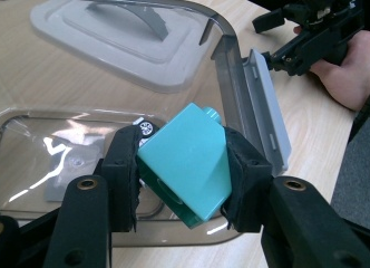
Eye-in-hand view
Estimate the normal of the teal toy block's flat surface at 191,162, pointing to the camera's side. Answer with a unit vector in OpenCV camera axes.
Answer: (0.16, -0.48, -0.86)
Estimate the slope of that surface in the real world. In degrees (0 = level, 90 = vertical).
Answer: 3°.
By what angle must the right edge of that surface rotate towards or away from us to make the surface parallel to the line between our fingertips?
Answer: Turn it towards us by 3°.
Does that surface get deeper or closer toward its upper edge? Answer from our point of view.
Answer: Deeper.
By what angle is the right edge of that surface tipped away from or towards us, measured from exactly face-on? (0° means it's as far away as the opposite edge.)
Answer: Away from us by 12°.
